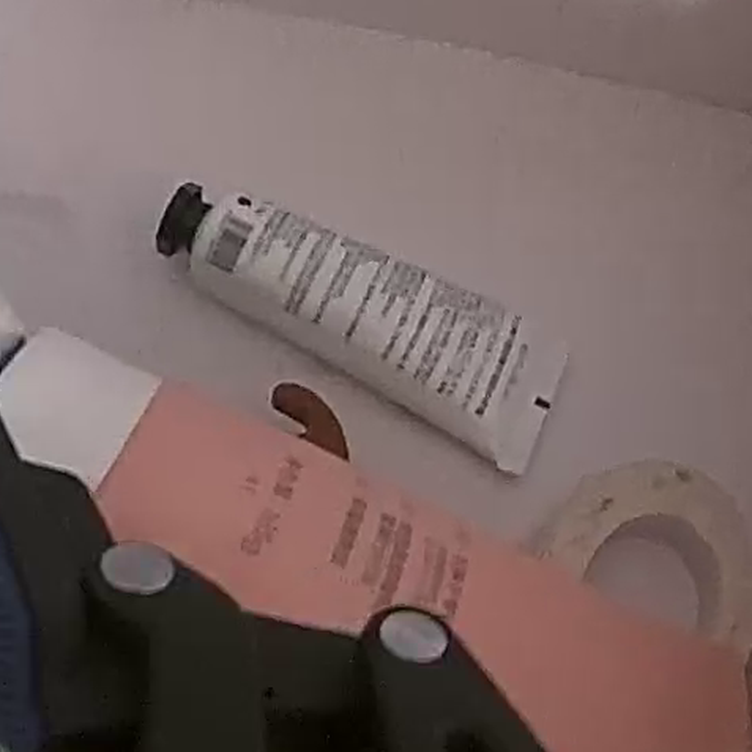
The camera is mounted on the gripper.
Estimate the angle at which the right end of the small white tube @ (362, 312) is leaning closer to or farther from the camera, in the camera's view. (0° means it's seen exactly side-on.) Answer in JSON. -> {"direction": "closer", "degrees": 2}
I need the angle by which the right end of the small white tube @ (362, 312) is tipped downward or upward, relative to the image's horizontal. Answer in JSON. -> {"direction": "down", "degrees": 27}
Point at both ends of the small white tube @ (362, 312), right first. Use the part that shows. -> (553, 414) and (165, 213)
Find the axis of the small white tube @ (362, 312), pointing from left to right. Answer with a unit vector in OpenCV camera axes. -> [0.89, 0.46, 0.01]
